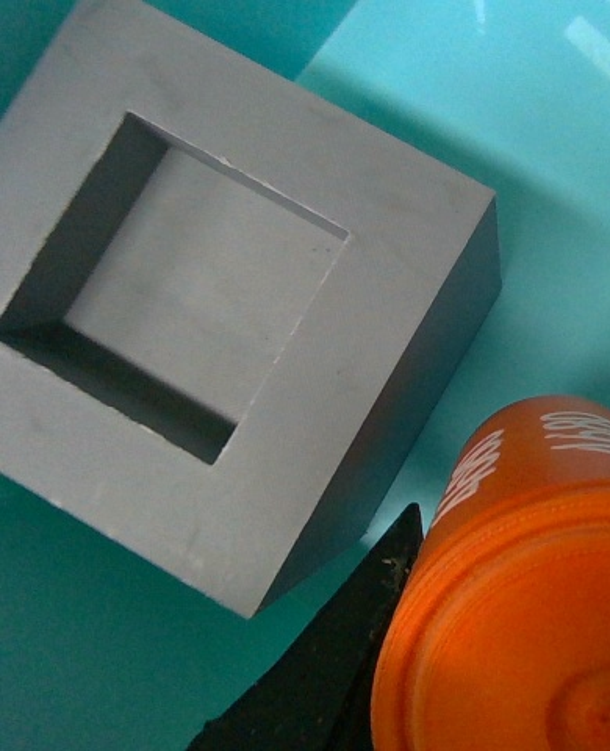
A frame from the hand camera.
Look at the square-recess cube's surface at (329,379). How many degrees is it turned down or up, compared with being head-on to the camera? 6 deg up
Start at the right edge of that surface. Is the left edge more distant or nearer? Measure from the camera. more distant
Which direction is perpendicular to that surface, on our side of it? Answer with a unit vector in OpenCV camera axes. (-0.31, -0.10, -0.94)
